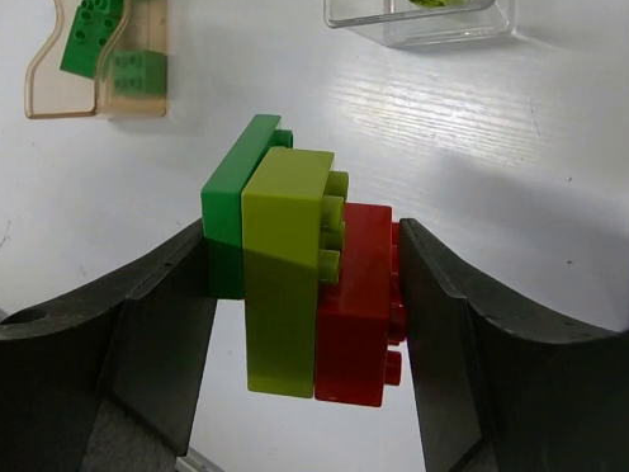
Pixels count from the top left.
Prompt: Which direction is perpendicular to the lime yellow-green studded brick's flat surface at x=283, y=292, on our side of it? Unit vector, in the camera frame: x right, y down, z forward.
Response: [-0.16, 0.42, -0.89]

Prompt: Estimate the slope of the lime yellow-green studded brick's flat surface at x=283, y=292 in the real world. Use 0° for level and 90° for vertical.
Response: 26 degrees

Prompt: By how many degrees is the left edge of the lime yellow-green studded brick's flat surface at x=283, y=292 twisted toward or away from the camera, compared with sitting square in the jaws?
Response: 7 degrees away

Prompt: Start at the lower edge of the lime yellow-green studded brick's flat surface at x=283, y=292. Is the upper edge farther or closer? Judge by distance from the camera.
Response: Closer

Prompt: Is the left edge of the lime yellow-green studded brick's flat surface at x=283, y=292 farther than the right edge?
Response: Yes

